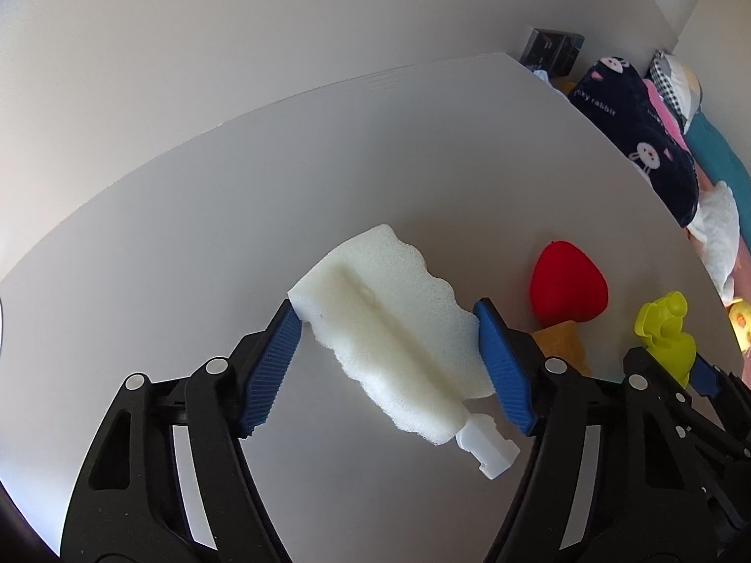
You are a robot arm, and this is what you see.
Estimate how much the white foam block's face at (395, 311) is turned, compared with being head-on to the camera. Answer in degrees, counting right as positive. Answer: 6
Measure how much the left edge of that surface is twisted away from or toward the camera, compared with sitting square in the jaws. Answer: Toward by 3°
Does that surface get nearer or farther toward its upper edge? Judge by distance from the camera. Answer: Farther
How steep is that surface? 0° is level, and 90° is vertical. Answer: 6°
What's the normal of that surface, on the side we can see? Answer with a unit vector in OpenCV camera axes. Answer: (0.04, -0.27, -0.96)
